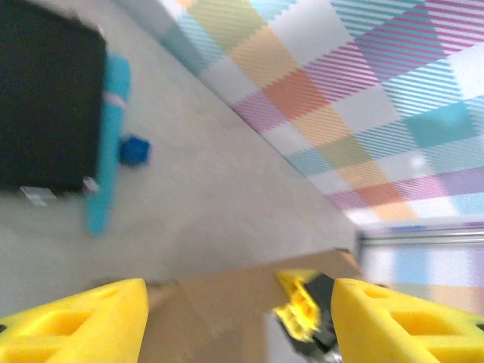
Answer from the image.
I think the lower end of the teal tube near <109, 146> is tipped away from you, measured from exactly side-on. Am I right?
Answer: no
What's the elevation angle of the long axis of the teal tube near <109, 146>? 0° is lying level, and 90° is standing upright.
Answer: 5°
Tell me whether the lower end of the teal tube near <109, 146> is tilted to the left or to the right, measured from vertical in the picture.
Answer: to the left
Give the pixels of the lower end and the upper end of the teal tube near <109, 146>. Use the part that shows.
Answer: <96, 235> and <123, 56>
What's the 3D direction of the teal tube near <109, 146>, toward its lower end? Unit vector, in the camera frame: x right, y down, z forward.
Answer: (-0.06, 0.98, -0.18)
